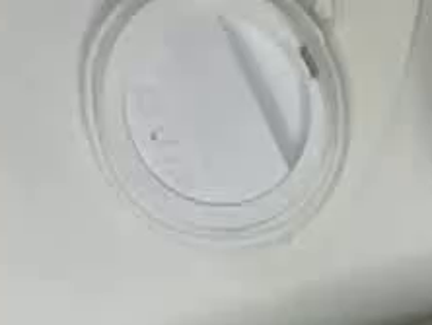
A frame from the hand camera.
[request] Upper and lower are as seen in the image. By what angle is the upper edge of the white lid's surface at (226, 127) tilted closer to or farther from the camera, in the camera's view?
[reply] 4° farther from the camera.
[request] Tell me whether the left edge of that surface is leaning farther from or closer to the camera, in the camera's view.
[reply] Closer to the camera.
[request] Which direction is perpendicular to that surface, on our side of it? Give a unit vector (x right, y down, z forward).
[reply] (0.13, -0.05, -0.99)
